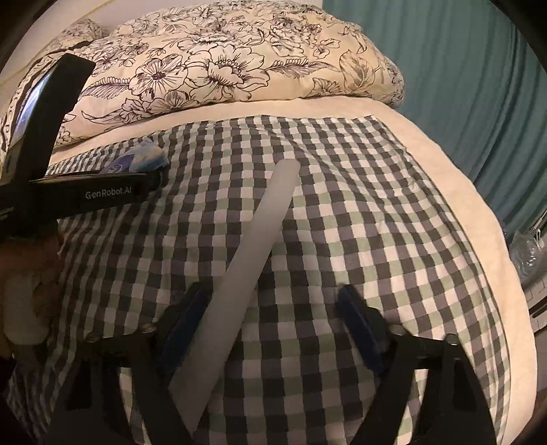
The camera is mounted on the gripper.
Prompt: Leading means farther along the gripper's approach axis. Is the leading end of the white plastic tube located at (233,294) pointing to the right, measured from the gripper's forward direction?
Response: Yep.

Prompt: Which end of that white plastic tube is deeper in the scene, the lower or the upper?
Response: The upper end.

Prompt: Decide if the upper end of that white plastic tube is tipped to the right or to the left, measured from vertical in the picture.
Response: To the right.

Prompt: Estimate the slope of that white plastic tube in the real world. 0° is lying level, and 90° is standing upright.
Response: 1°.

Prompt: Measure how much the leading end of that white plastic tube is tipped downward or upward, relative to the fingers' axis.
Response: Upward by 38°.

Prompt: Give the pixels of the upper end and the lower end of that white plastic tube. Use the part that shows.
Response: (295,159) and (176,425)

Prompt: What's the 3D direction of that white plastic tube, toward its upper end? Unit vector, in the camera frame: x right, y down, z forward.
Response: [0.32, -0.73, 0.60]

